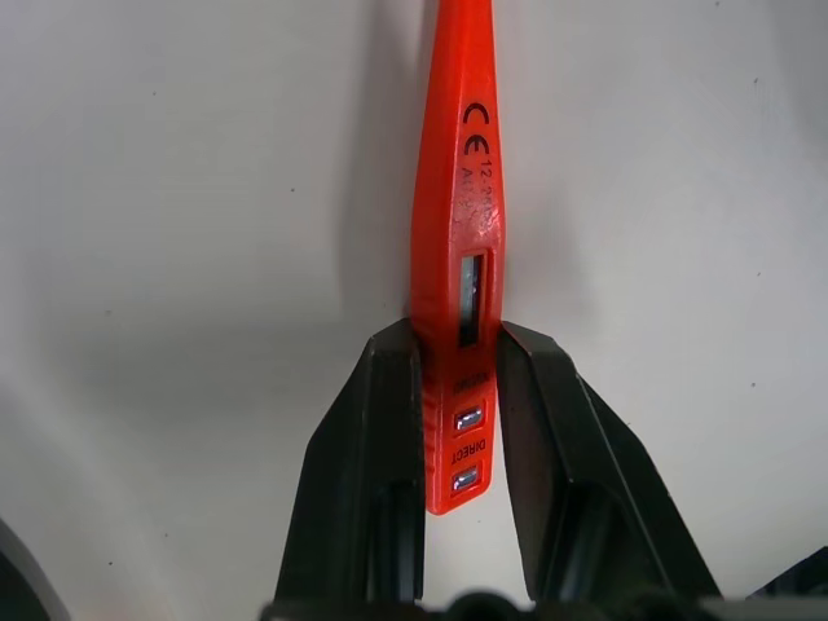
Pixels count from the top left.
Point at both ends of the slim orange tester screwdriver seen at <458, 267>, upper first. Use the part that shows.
<464, 0> and <451, 515>
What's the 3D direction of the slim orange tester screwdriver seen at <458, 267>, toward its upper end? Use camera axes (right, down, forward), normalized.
x=-0.01, y=-0.94, z=-0.35
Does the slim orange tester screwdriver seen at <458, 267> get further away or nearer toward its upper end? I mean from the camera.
Nearer
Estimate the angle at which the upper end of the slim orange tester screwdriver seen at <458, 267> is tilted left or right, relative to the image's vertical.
Right by 1 deg
